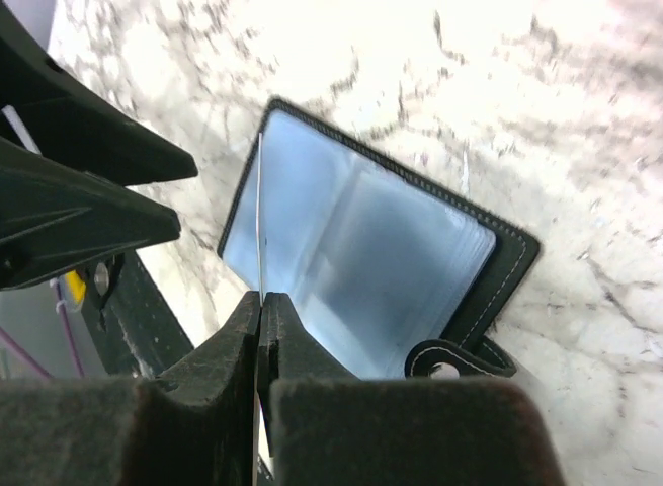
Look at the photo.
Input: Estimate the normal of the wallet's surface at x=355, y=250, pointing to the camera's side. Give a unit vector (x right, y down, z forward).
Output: (-0.66, -0.01, -0.75)
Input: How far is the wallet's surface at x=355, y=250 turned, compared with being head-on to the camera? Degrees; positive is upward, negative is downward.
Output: 0
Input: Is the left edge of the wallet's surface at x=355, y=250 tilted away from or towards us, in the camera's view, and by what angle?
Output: 39° away.
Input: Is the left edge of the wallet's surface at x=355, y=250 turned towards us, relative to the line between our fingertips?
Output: No.
